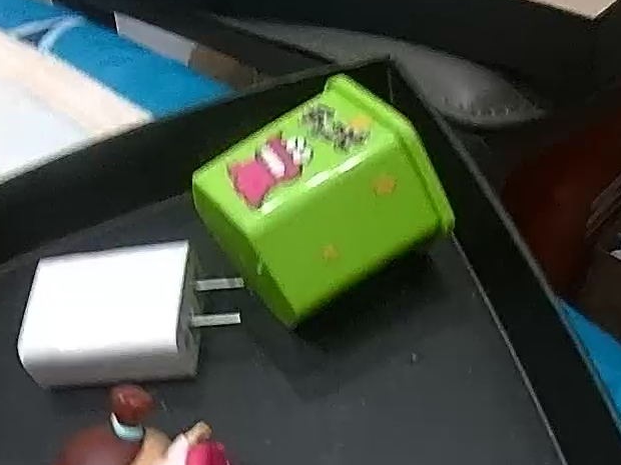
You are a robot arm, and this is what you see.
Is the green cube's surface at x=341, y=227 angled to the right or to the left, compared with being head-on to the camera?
Right.

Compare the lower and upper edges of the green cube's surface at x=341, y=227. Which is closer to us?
Upper.

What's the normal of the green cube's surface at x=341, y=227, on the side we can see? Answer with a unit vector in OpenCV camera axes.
(0.37, 0.21, -0.90)

